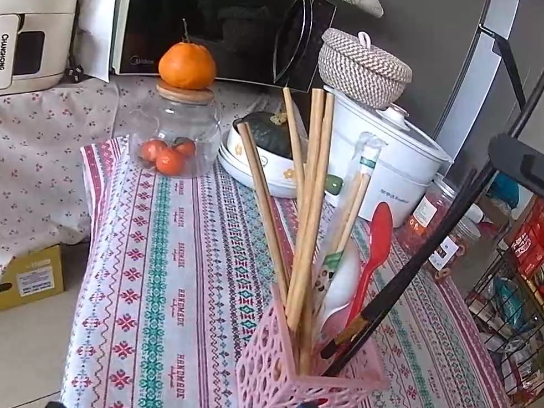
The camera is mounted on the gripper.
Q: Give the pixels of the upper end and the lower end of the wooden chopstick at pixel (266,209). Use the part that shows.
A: (242,123) and (284,298)
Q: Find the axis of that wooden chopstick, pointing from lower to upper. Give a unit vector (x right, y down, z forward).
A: [-0.21, -0.96, -0.18]
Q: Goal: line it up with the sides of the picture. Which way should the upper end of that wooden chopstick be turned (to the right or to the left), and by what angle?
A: Turn it 14 degrees right.
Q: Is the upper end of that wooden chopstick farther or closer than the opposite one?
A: Closer.
